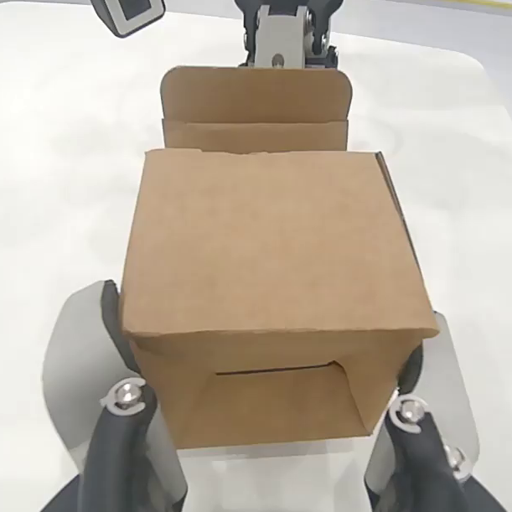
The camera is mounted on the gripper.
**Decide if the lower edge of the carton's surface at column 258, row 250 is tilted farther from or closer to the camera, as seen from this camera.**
closer

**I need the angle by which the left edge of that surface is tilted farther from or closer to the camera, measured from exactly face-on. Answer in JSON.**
{"direction": "closer", "degrees": 1}

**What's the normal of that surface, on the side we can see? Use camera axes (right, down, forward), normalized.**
[0.01, -0.67, -0.74]

